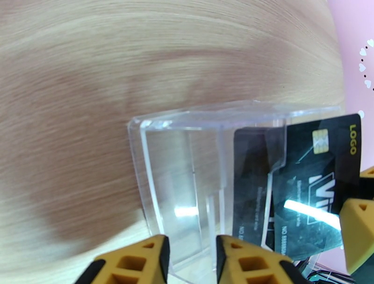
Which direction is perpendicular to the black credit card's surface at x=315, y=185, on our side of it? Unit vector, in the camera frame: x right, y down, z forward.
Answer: x=-0.37, y=0.22, z=-0.90
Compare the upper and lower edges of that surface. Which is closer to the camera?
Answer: the upper edge
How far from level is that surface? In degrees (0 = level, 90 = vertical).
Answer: 55 deg
